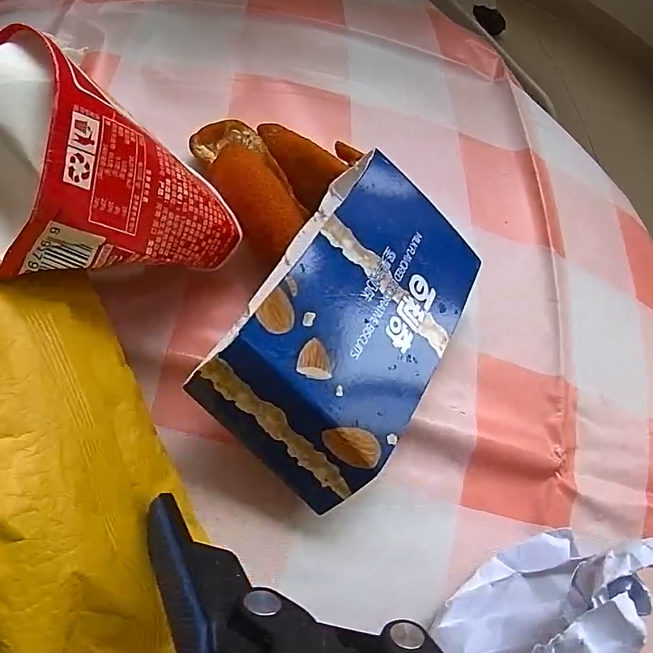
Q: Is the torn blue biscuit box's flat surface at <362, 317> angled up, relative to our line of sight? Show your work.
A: Normal (right, down, forward): (0.48, -0.26, -0.84)
Result: Yes.
